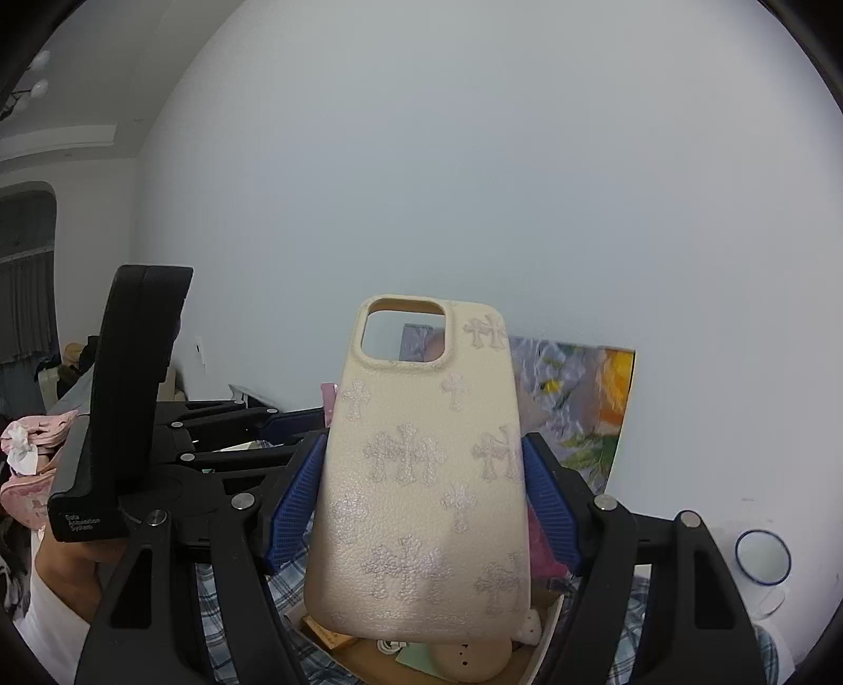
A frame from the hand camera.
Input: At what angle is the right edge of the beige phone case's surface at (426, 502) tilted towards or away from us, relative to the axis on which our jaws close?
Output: 2 deg away
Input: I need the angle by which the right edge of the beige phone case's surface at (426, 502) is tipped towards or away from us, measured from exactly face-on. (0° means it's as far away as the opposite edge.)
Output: 4 deg away
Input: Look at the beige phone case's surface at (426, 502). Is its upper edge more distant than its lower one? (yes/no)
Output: yes
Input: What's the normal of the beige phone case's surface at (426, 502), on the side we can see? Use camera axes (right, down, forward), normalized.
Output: [0.05, -0.70, -0.71]
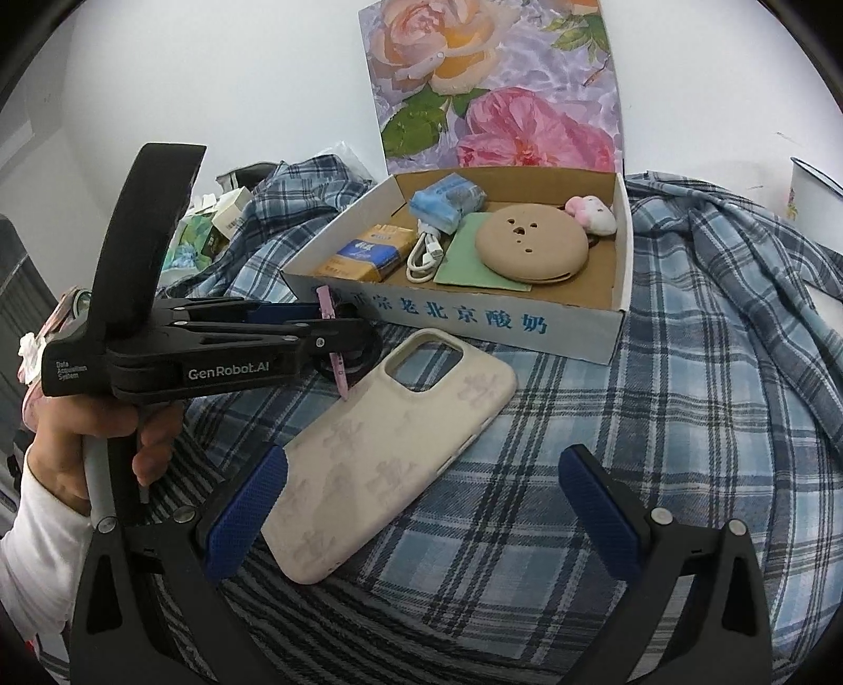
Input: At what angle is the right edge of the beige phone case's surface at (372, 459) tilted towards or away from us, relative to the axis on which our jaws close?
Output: 15 deg towards
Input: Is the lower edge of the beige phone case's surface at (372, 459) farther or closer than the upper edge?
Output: closer
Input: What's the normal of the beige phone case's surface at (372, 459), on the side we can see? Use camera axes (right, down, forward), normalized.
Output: [-0.25, -0.71, -0.66]
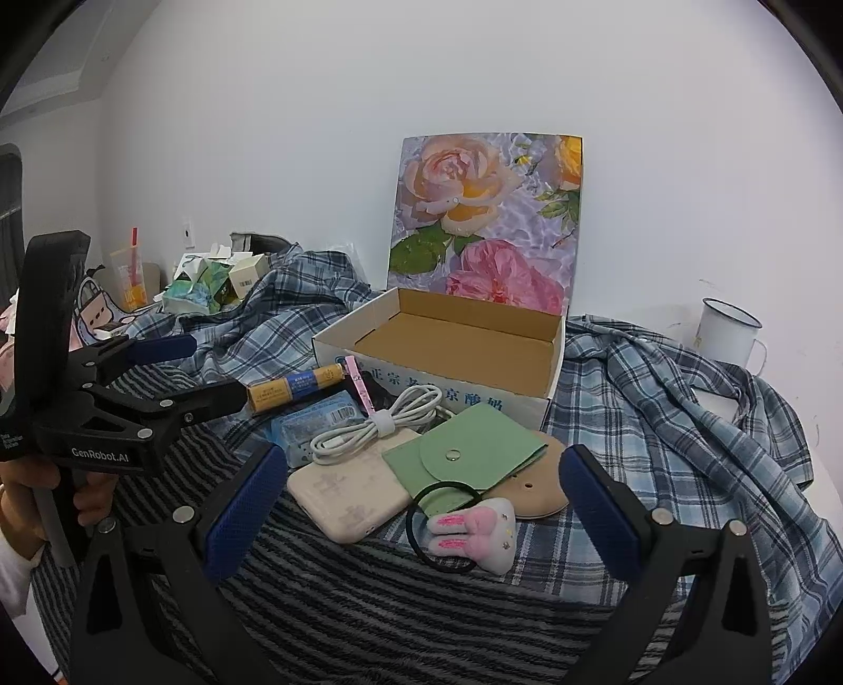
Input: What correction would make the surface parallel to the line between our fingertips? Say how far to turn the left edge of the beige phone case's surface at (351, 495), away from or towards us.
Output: 0 deg
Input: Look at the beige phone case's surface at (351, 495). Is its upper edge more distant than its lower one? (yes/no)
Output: yes
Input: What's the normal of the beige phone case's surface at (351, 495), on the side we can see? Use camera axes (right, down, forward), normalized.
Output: [0.00, -0.92, -0.40]
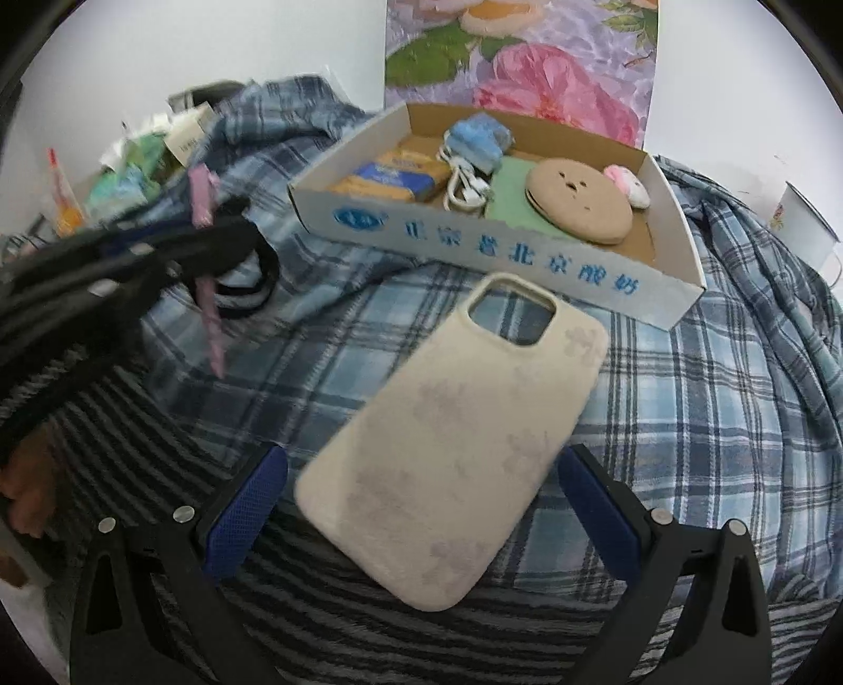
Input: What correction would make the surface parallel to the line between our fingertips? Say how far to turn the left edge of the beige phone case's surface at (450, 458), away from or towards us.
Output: turn it 3 deg towards us
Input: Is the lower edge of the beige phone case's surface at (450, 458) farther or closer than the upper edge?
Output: closer
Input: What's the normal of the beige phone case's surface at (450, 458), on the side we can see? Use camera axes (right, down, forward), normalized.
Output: [-0.04, -0.59, -0.80]
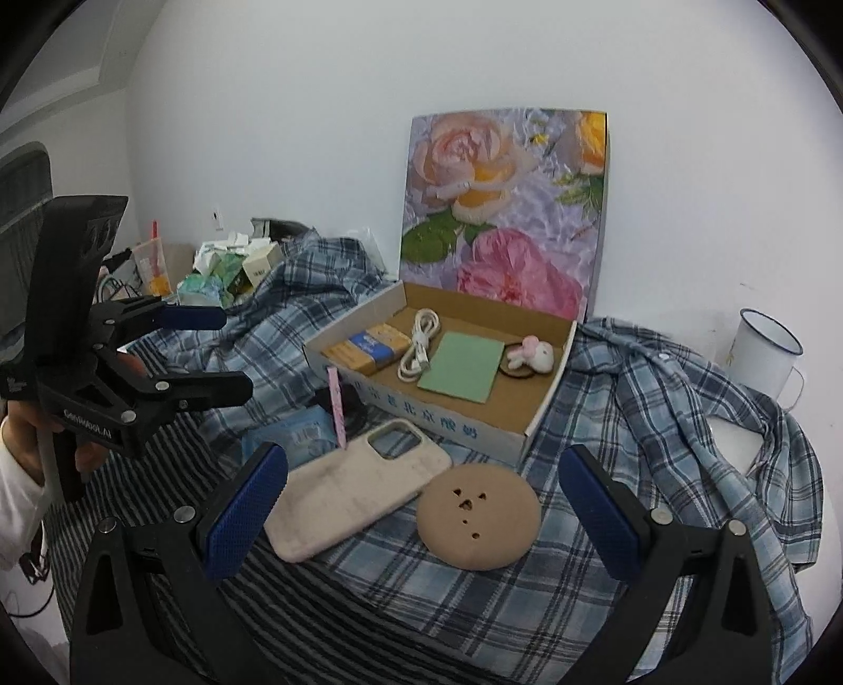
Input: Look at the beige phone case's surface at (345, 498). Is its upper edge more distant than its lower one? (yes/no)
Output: yes
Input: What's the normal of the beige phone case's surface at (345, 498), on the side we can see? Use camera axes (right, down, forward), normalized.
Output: [-0.02, -0.86, -0.50]
